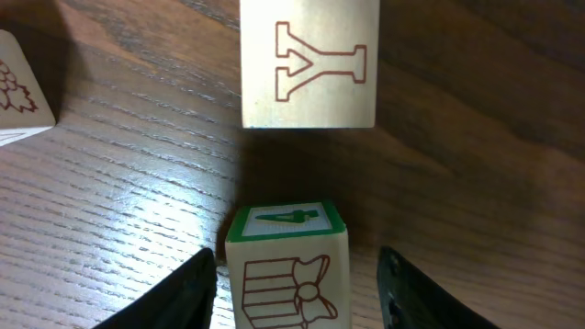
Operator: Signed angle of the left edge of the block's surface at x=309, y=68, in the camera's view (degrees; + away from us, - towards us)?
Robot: -6
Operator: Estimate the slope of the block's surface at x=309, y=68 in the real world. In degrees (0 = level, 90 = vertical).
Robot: 2 degrees
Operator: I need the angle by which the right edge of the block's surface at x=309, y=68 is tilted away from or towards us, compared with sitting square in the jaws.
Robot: away by 2 degrees
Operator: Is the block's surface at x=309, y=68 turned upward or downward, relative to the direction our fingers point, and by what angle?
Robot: up by 17 degrees
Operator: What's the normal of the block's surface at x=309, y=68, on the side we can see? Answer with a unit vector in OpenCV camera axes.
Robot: x=0.04, y=0.13, z=-0.99
